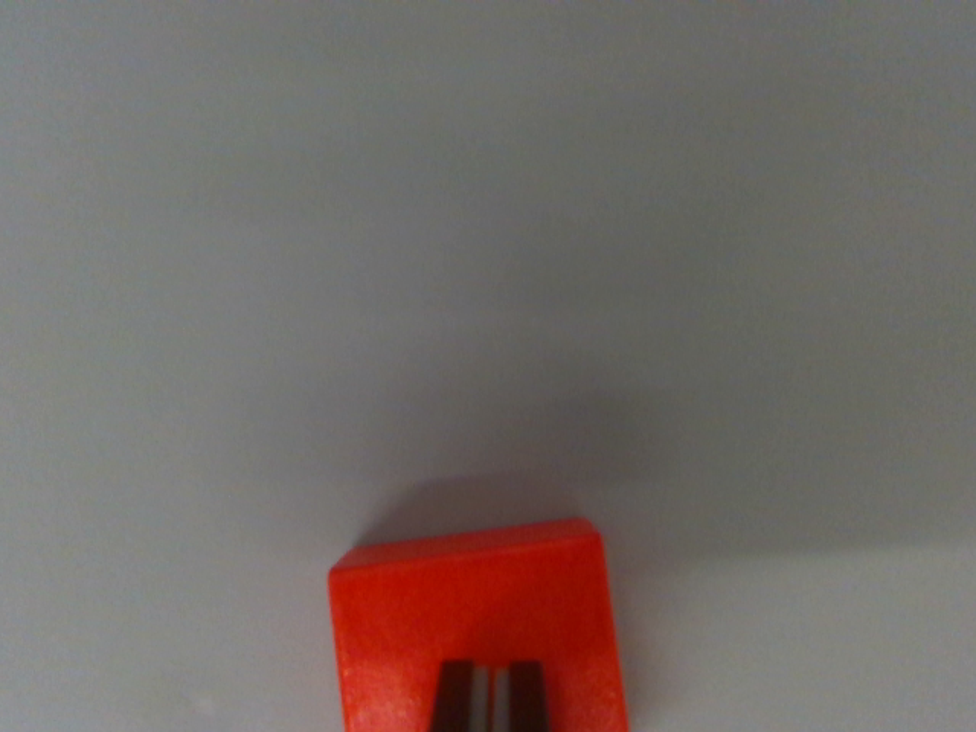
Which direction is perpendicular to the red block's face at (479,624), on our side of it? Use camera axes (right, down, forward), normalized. x=0.02, y=-0.05, z=-1.00
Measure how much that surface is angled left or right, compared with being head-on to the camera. 0 deg
